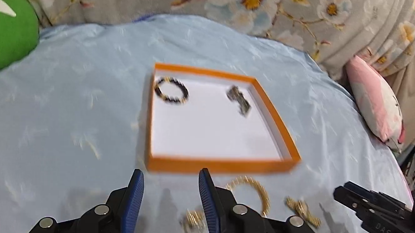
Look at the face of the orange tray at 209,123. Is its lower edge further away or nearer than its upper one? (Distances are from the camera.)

nearer

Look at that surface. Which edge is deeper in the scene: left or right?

right

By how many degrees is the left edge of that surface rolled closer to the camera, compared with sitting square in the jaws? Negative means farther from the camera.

8

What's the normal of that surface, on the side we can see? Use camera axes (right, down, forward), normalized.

x=0.28, y=-0.71, z=-0.65

